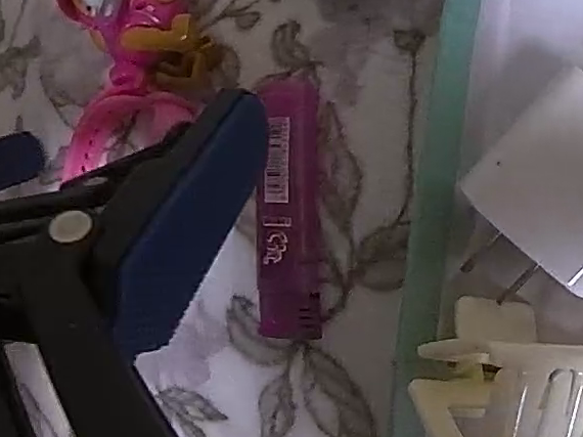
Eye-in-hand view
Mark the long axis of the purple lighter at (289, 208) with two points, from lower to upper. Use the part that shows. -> (292, 338) and (294, 77)
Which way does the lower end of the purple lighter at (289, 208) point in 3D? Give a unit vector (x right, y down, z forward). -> (-0.04, 1.00, -0.06)
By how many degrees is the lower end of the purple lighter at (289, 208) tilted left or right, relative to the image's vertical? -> 1 degree left.
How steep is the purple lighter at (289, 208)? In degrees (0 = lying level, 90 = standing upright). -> 0 degrees.
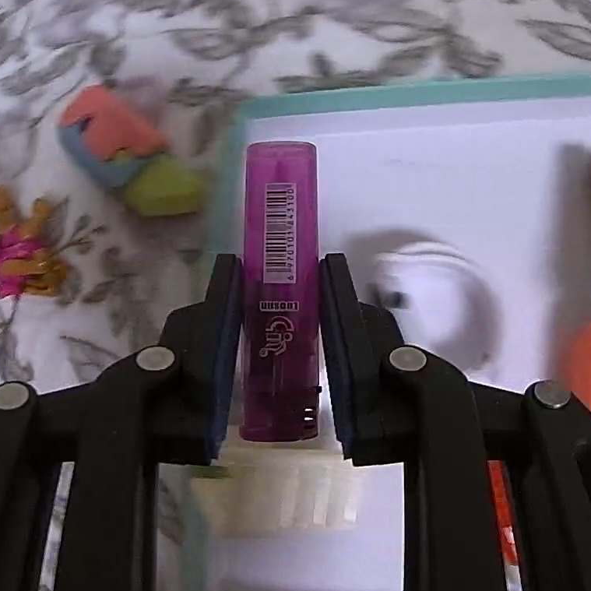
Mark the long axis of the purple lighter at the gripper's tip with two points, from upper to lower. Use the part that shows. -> (284, 140) and (279, 442)
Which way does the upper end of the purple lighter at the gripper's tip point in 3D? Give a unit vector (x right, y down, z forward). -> (0.01, -1.00, 0.02)
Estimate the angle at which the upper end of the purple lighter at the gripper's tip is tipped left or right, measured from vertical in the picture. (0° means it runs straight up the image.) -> 1 degree right.
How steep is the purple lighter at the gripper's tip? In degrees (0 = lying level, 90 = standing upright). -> 9 degrees.
